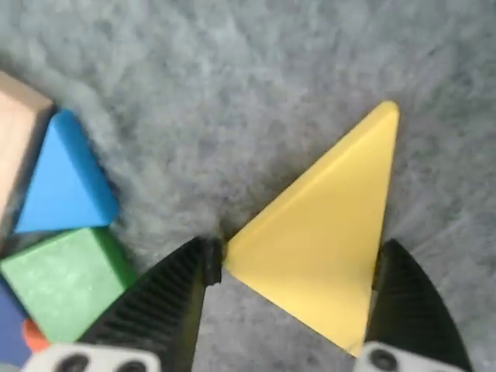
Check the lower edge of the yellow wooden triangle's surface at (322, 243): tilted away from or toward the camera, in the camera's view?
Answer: away
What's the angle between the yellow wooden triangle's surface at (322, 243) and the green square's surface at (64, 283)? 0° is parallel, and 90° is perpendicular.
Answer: 3°
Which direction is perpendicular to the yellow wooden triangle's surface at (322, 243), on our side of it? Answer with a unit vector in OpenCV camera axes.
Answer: x=-0.02, y=0.46, z=-0.89
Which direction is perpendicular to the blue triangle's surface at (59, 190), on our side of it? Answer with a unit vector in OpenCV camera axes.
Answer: x=-0.10, y=0.45, z=-0.89
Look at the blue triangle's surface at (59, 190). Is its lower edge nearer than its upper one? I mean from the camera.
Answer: no
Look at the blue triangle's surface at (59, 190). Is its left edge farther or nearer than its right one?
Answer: farther
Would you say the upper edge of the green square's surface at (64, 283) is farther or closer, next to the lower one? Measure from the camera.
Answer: closer
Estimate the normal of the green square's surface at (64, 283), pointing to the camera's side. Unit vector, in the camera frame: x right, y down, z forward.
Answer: x=-0.03, y=0.41, z=-0.91
